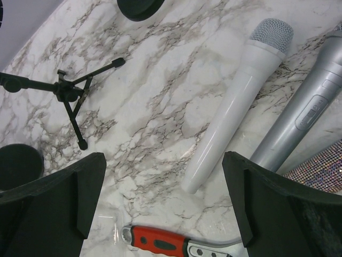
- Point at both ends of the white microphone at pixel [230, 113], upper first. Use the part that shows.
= [281, 20] and [187, 192]
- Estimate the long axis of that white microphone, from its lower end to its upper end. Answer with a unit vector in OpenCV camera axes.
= x=0.39, y=-0.86, z=-0.33
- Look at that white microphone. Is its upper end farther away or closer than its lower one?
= closer
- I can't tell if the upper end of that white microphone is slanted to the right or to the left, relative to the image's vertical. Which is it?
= right
